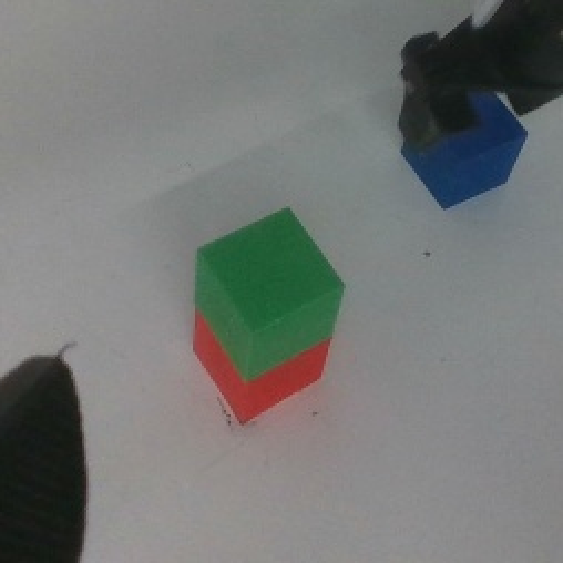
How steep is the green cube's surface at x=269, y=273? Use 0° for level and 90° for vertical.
2°
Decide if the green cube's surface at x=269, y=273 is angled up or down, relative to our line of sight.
up
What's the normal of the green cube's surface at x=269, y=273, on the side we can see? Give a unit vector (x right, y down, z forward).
[0.06, -0.46, -0.89]
